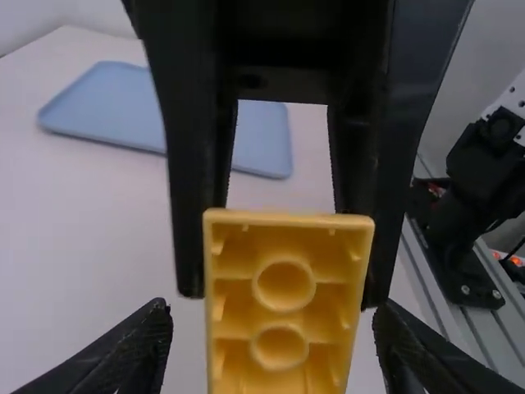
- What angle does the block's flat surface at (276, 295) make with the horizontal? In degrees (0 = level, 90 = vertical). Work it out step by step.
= Normal (right, down, forward): [-0.04, 0.32, -0.95]
Up: [0.24, -0.73, -0.64]
Result: 69°.
